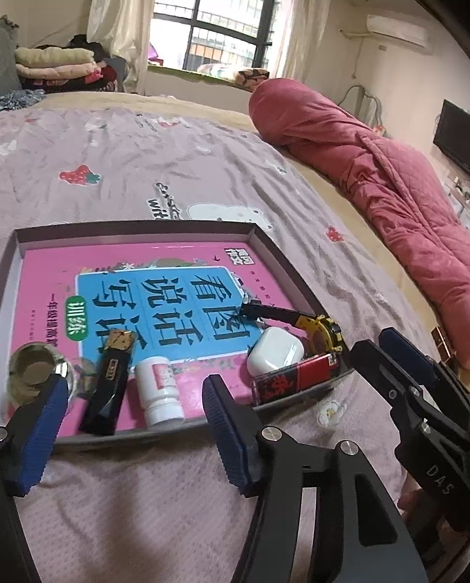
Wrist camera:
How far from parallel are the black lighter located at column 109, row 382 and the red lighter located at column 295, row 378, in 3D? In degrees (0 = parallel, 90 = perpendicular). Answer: 70°.
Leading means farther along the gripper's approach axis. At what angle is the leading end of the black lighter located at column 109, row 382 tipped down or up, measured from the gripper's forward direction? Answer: Up by 35°.
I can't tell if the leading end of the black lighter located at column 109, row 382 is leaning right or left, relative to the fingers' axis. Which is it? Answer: Right.
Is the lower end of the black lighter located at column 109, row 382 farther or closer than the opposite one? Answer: Closer.
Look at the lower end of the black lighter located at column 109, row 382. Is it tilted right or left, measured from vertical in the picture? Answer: Left.
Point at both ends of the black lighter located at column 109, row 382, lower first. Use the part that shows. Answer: column 94, row 435 and column 125, row 330
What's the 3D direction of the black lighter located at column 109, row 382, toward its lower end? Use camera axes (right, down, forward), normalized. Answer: [0.03, 0.71, -0.70]
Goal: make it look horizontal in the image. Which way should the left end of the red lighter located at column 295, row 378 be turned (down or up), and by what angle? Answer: Turn it up by 21°.
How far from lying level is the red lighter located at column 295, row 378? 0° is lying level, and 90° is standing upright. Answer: 17°.
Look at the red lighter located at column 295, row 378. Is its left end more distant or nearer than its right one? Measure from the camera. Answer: Nearer.
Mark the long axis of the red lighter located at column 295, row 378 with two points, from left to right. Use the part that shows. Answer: column 251, row 394 and column 339, row 360
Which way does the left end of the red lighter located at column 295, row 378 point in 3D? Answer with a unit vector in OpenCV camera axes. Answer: [-0.93, 0.23, -0.31]
